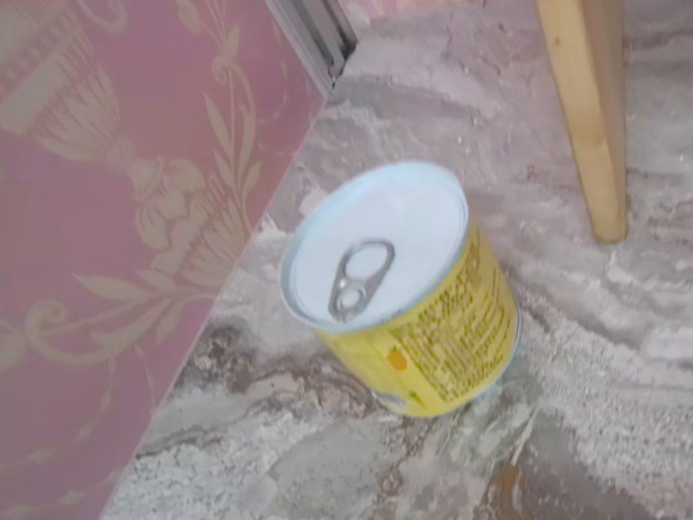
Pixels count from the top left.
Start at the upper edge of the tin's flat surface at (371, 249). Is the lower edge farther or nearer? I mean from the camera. nearer
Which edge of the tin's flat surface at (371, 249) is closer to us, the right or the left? right
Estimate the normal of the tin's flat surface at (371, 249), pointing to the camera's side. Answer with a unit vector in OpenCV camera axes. x=-0.52, y=-0.62, z=-0.58
